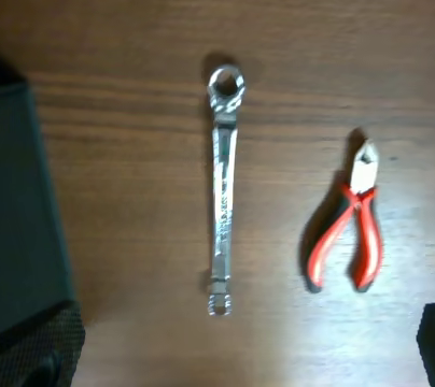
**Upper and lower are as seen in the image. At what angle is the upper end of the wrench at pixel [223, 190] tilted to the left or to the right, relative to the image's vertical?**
Right by 1 degree.

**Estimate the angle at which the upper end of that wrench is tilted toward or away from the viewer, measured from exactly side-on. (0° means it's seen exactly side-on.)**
Toward by 33 degrees.

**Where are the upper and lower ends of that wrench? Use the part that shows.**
[226, 64] and [220, 315]

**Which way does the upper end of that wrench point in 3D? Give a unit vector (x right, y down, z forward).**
(0.01, -0.87, -0.49)

